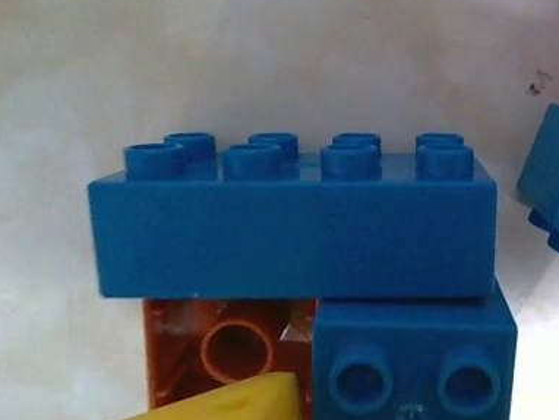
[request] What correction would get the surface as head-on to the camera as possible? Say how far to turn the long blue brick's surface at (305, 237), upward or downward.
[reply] Turn it up by 16°
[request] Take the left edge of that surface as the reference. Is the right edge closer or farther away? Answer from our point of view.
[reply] Closer
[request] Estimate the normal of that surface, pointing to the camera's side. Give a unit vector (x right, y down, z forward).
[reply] (-0.21, 0.23, -0.95)
